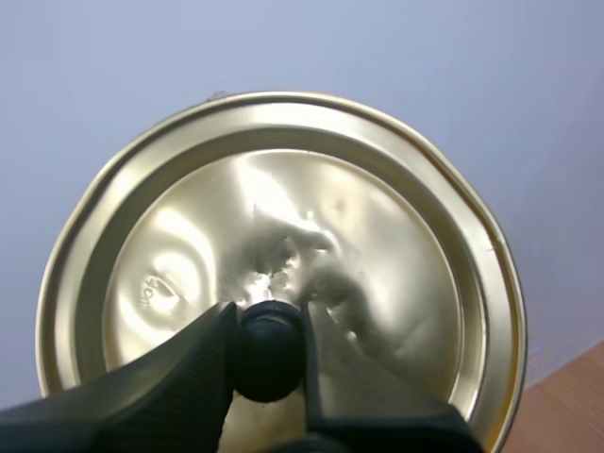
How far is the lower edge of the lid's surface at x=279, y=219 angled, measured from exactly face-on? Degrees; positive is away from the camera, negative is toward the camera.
-1
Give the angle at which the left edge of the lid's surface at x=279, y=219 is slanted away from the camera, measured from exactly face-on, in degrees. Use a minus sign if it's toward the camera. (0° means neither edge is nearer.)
7
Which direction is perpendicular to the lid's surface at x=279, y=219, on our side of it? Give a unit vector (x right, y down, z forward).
(-0.07, -0.01, -1.00)
